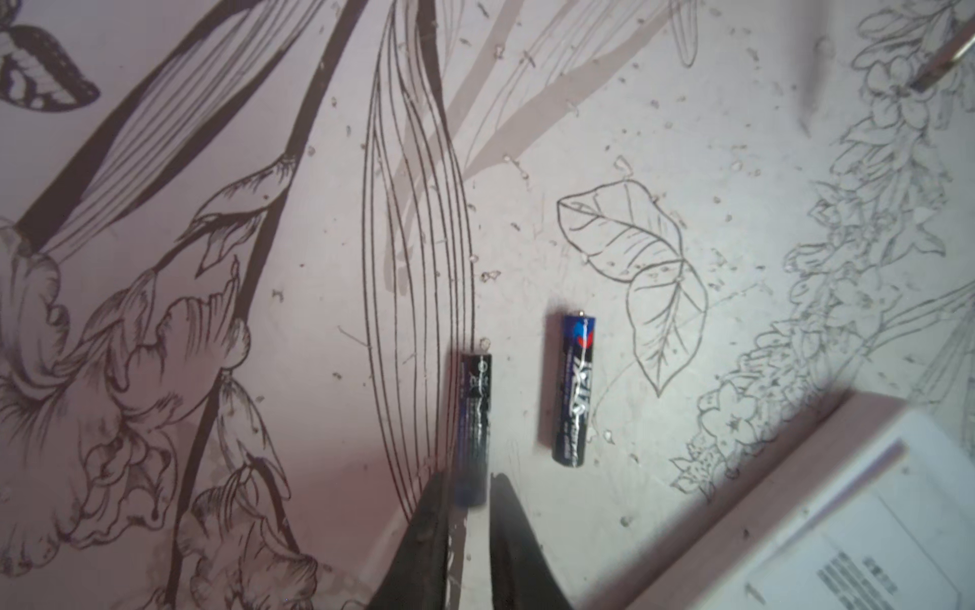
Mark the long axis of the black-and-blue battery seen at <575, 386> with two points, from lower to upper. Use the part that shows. <570, 466> and <580, 311>
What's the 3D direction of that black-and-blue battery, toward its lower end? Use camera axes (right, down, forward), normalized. x=-0.05, y=0.99, z=0.10
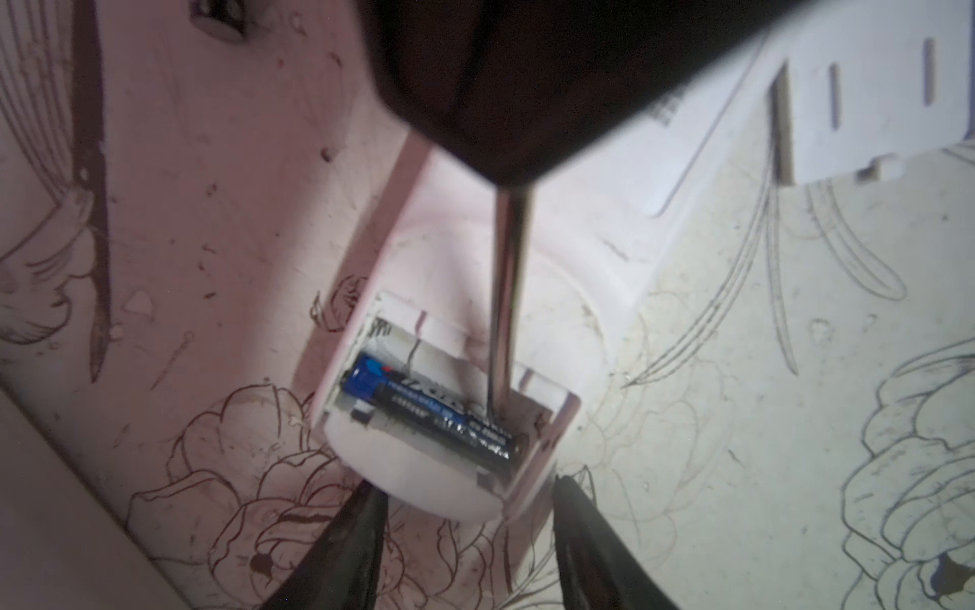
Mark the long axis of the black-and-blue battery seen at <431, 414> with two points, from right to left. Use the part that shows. <515, 462> and <348, 367>
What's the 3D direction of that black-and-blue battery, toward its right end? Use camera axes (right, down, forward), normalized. x=0.86, y=0.49, z=0.14
